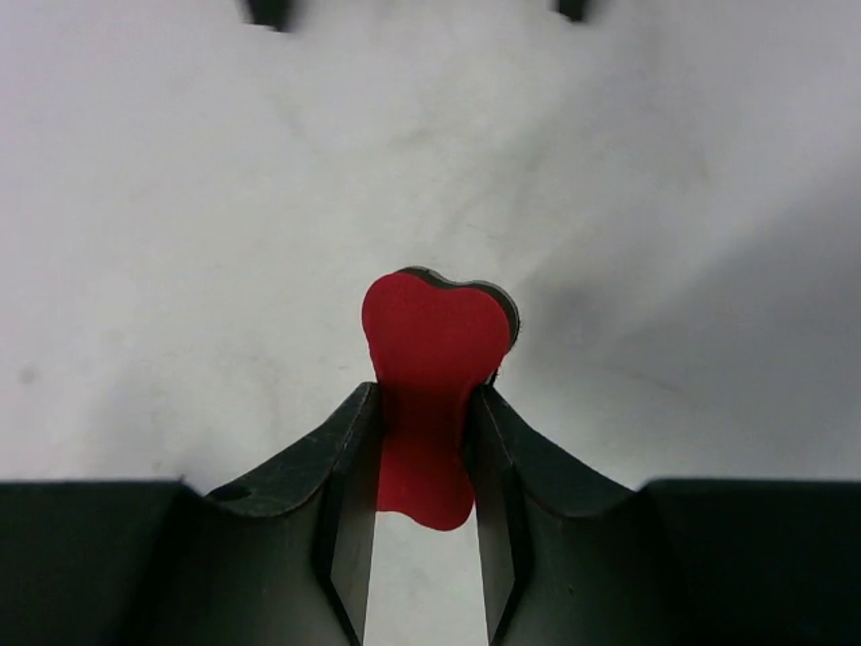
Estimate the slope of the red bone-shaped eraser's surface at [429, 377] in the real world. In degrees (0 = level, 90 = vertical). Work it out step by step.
Normal (right, down, forward): [-0.18, 0.25, -0.95]
Up: [-0.38, 0.07, -0.92]
Result: 15°
